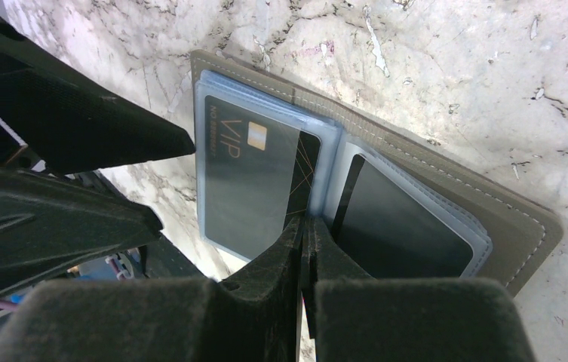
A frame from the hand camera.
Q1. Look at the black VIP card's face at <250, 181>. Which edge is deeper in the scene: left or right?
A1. the left edge

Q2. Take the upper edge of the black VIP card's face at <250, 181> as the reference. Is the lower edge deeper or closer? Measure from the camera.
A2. deeper

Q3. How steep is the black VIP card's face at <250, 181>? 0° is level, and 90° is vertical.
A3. 18°

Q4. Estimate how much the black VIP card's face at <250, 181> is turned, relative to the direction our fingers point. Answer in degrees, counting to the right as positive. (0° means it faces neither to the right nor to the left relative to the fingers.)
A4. -25

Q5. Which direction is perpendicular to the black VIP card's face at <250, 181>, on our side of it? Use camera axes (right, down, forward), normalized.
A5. (-0.48, 0.45, -0.75)

